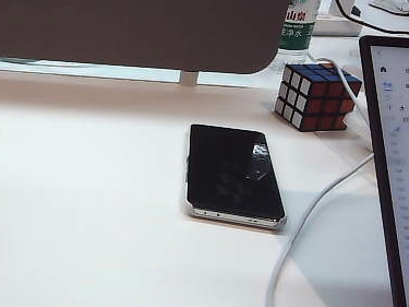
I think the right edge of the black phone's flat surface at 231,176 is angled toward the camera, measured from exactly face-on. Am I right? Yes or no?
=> no
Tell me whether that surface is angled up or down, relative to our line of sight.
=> up
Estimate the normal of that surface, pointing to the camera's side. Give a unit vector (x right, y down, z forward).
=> x=0.16, y=-0.87, z=-0.46
